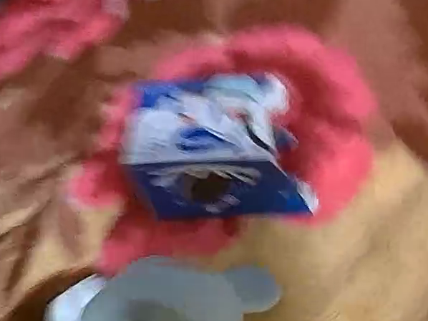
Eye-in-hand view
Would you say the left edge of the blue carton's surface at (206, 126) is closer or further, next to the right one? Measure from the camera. further
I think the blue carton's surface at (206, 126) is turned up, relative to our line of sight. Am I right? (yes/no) yes
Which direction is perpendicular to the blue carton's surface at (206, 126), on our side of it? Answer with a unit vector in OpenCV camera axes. (-0.18, -0.62, -0.76)
